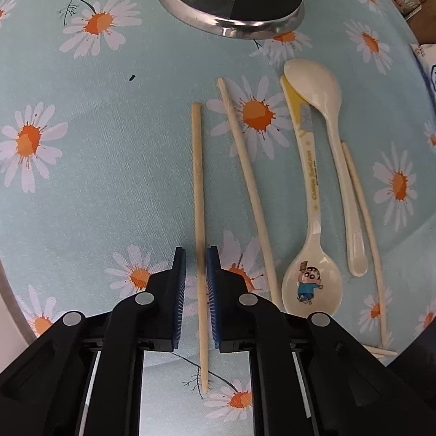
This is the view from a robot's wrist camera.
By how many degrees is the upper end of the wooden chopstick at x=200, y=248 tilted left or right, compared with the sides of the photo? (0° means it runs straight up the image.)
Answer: 2° left
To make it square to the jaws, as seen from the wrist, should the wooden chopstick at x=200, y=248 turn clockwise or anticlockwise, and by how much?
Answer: Turn it 2° clockwise
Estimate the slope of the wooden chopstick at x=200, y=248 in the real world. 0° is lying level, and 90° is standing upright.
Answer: 0°
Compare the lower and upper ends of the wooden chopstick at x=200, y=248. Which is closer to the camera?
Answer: Upper
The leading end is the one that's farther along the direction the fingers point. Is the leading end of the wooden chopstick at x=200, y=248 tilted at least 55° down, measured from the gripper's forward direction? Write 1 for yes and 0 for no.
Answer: 0
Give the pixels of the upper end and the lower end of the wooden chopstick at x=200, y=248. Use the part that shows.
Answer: x=195, y=102 and x=205, y=392
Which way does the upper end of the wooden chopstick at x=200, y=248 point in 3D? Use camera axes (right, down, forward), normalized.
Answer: x=-0.03, y=-0.99, z=-0.10
